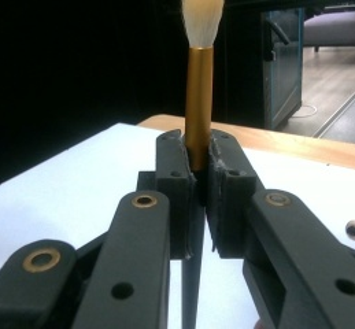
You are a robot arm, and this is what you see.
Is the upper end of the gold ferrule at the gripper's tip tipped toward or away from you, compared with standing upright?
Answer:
away
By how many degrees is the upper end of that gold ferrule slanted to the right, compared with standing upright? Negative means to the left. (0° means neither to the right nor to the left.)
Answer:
11
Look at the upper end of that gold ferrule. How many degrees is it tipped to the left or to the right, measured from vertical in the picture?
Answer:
2° right
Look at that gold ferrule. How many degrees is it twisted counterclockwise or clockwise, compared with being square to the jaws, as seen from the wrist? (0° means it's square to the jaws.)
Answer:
1° CW
